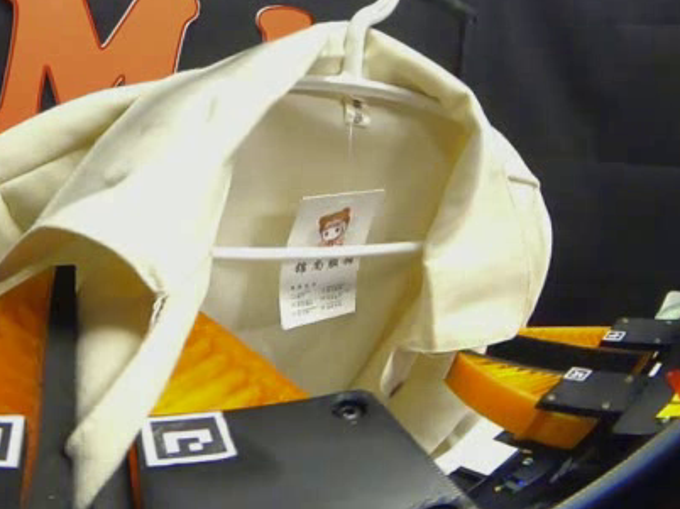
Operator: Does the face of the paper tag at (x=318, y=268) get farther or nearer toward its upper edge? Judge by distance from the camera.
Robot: Nearer
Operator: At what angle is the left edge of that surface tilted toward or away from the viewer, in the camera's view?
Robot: 36° toward
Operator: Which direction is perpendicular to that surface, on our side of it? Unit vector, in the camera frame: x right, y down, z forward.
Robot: [0.59, 0.30, -0.75]
